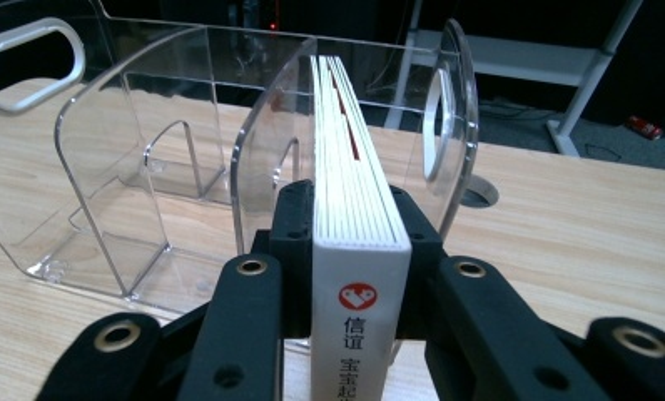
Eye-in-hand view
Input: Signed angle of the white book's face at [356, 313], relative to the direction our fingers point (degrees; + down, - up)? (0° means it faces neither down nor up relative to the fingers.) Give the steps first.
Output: Normal (right, down, forward): (0.06, 0.43, -0.90)
Fingers: (-0.06, -0.29, 0.95)
Result: 8
